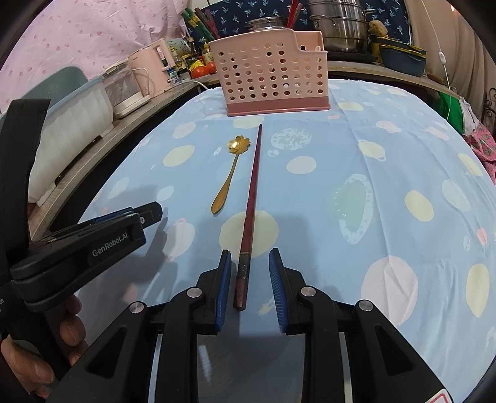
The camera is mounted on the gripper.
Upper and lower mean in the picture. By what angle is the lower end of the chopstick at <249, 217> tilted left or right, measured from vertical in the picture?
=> 7° left
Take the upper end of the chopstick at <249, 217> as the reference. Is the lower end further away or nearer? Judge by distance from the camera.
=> Nearer
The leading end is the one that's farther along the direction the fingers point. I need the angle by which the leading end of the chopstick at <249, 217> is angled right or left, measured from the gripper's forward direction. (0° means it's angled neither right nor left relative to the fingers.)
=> 7° right
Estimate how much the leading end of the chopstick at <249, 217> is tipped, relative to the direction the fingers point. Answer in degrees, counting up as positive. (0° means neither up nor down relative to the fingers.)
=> 35
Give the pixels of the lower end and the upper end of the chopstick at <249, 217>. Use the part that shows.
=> <238, 311> and <260, 124>
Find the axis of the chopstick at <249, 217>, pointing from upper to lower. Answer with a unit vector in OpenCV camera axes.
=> (-0.10, 0.74, -0.67)
